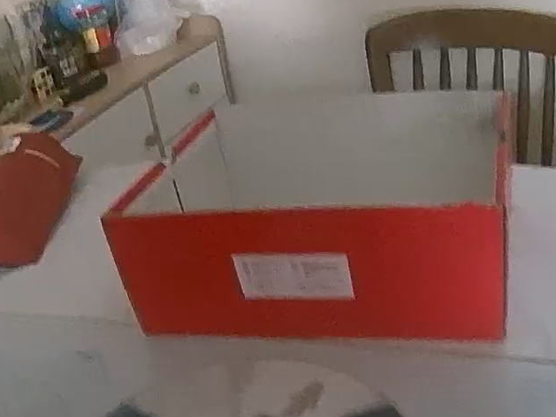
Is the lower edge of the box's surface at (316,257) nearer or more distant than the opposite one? More distant.
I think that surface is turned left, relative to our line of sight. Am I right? Yes.
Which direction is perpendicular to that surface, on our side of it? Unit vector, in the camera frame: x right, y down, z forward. (-0.29, 0.54, -0.79)
